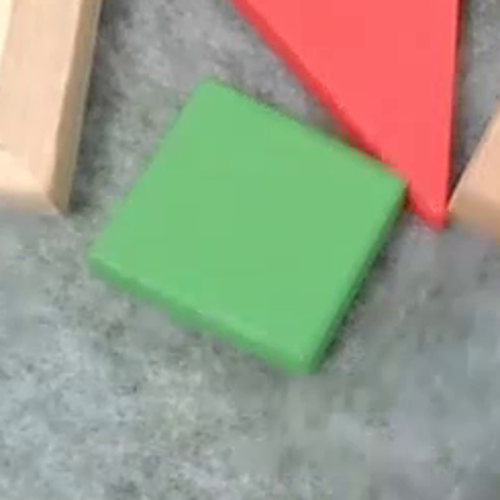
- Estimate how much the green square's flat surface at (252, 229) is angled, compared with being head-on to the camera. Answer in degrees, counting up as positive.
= 22
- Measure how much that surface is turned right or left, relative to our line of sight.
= 4° left
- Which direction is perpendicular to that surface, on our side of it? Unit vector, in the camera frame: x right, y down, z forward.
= [-0.07, -0.36, -0.93]
